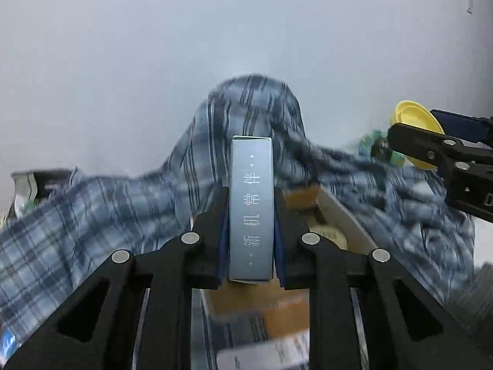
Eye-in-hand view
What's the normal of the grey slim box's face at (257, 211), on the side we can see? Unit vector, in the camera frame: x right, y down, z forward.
x=-0.06, y=-0.33, z=-0.94

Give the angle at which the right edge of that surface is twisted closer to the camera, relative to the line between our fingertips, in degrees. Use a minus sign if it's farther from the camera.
3

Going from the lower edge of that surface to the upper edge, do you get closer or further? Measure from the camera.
Further

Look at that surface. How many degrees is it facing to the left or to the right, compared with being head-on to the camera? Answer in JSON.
{"direction": "left", "degrees": 1}

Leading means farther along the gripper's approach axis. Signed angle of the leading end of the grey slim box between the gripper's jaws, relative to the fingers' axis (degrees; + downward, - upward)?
-42

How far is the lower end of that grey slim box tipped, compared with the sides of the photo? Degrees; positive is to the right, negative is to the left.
-1

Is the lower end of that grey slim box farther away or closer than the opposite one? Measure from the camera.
Closer

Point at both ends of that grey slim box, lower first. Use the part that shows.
(250, 281) and (252, 136)

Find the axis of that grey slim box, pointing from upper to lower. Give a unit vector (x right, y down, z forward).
x=-0.02, y=0.94, z=-0.34

